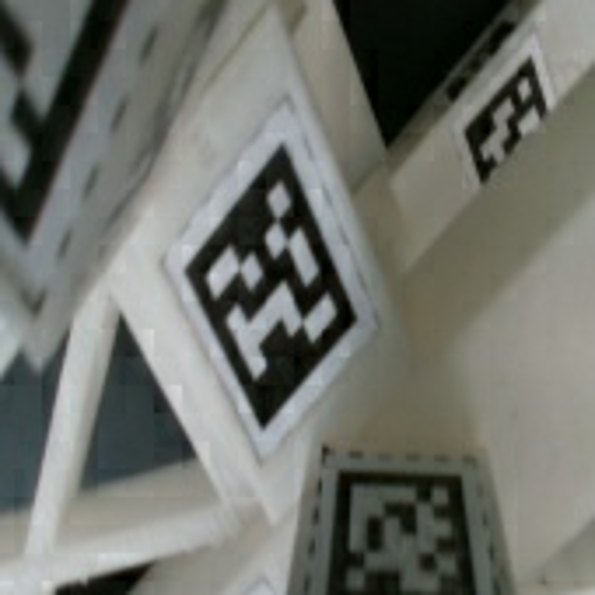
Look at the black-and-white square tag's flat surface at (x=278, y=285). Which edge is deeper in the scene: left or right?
Left.
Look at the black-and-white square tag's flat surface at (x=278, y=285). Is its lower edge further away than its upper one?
Yes.
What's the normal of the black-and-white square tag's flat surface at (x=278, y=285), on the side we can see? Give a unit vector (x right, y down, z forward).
[-0.10, 0.34, -0.94]
